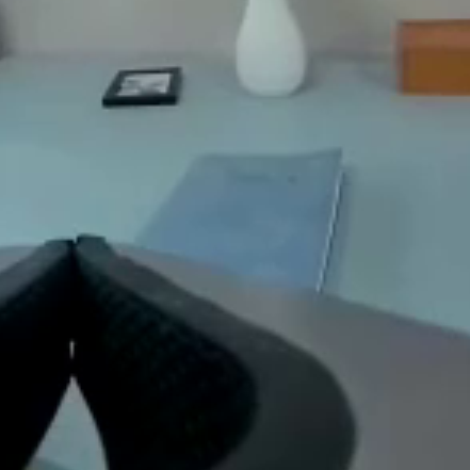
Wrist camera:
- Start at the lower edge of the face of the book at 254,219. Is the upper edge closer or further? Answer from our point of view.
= further
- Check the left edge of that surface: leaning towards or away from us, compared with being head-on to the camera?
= away
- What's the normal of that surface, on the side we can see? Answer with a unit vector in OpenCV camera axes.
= x=-0.10, y=-0.80, z=-0.59
